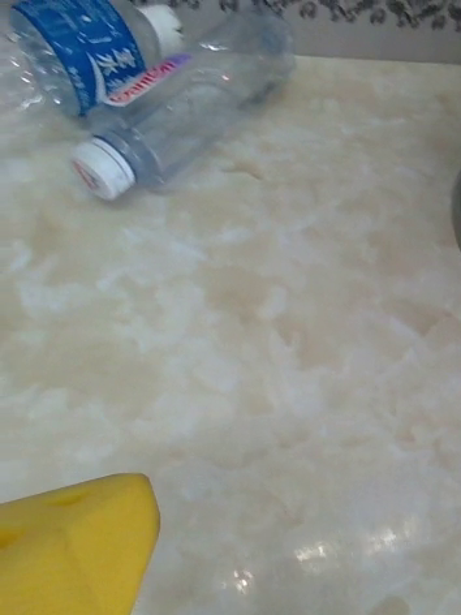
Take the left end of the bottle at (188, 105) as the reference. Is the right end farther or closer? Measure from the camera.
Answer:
Farther.
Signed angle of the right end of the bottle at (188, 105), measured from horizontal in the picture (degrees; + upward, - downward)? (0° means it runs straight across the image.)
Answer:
39
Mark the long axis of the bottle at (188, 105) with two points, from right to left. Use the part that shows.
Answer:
(287, 25) and (88, 187)
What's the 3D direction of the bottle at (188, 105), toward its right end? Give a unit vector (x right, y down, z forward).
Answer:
(0.58, -0.73, 0.35)
